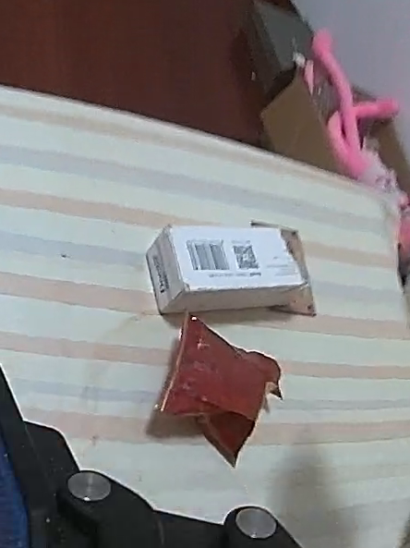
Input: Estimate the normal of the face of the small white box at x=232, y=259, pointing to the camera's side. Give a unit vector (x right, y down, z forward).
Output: (0.48, -0.48, -0.73)
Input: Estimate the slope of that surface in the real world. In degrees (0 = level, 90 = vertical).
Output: 1 degree.
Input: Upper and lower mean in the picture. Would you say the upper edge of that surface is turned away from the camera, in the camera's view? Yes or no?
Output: Yes.
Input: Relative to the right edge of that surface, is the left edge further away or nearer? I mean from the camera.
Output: Nearer.
